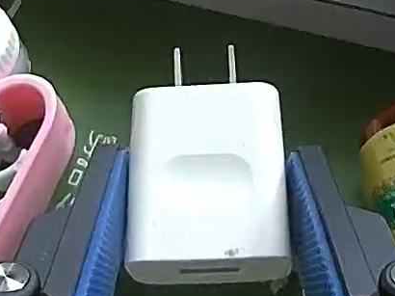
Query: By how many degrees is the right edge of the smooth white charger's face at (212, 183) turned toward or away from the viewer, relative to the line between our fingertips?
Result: 1 degree away from the viewer
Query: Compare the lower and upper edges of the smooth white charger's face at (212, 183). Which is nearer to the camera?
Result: The lower edge
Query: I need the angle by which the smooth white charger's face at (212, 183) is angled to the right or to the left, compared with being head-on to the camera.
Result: 2 degrees to the right
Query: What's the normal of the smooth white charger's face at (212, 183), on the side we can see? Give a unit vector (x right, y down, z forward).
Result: (0.01, -0.43, -0.90)
